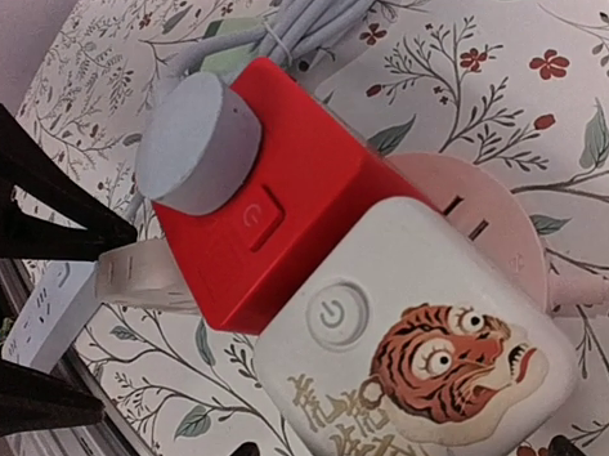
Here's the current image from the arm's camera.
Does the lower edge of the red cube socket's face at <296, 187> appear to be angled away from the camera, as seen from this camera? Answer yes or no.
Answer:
No.
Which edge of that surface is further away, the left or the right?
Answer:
Left.
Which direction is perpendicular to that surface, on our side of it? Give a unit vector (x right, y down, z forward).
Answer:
x=-0.56, y=-0.24, z=-0.80
